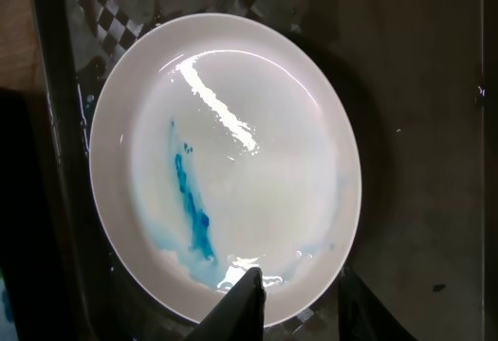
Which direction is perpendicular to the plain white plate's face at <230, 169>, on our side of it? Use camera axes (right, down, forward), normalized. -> (-0.48, 0.14, -0.87)
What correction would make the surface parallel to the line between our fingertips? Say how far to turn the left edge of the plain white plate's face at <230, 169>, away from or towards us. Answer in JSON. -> {"turn": "towards", "degrees": 19}
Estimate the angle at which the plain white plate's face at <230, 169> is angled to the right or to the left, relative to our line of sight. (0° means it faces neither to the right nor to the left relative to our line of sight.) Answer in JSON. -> {"direction": "left", "degrees": 32}
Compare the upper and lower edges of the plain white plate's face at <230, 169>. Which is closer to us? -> upper
